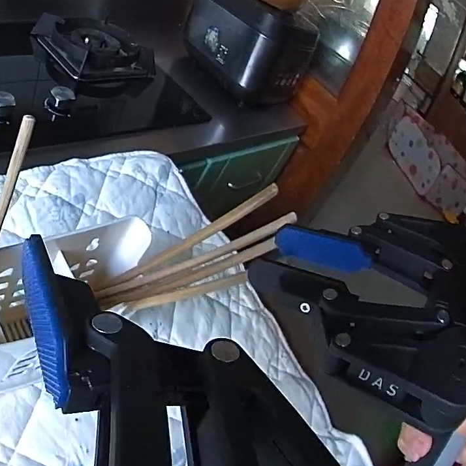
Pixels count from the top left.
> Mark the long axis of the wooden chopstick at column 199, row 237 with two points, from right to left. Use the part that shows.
column 277, row 186 and column 116, row 281
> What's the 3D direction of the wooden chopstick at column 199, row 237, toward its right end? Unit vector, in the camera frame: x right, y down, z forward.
(0.87, -0.47, -0.17)
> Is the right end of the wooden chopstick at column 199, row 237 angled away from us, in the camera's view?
no
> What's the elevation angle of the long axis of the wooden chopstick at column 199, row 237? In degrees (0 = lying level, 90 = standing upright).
56 degrees
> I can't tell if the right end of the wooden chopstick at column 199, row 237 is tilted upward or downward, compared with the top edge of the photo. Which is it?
up
